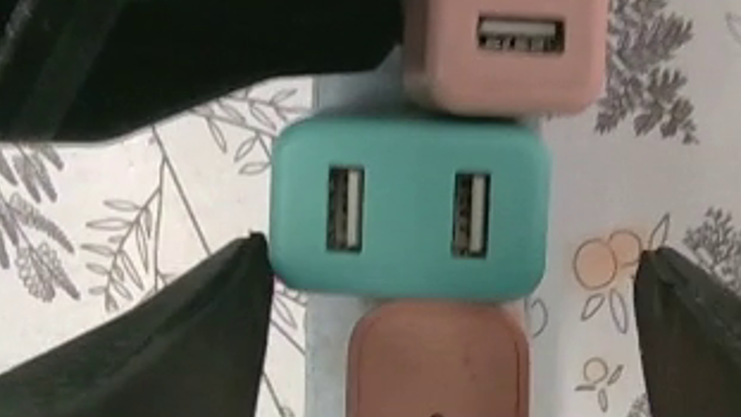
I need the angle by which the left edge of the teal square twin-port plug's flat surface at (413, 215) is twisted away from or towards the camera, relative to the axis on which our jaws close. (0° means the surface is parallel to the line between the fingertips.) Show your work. Normal (right, down, forward): x=-0.09, y=0.15, z=-0.98
Line between the fingertips: x=1.00, y=0.01, z=-0.10
Result: 0°
